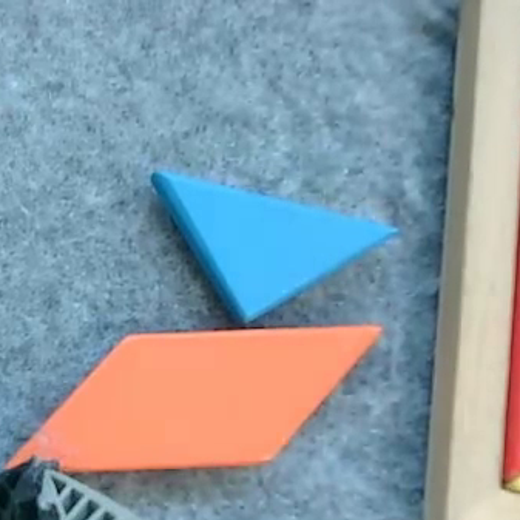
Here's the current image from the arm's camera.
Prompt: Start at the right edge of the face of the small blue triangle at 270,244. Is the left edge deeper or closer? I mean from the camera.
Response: Closer.

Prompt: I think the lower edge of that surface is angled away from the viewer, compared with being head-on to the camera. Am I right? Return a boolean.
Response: False

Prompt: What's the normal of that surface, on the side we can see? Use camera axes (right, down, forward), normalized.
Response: [0.24, -0.20, -0.95]

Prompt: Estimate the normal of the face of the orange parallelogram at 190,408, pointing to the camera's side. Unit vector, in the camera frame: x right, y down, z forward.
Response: [0.25, -0.25, -0.94]

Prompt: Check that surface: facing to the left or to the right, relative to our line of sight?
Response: Right.

